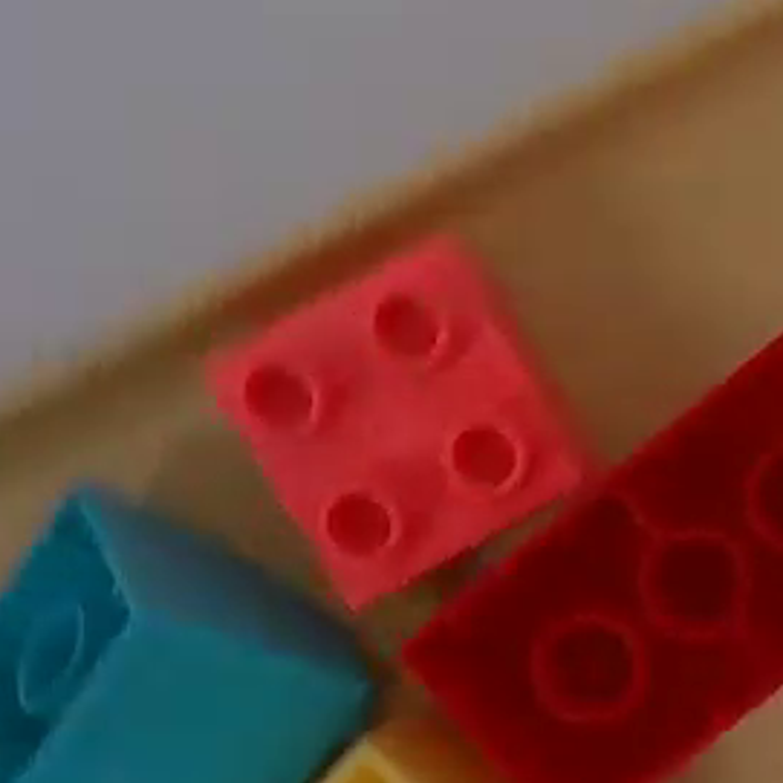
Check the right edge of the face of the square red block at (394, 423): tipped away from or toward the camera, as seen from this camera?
toward
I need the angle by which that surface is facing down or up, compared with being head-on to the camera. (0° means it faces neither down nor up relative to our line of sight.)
up by 1°
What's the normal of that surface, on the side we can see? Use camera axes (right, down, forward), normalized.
[-0.31, -0.03, -0.95]
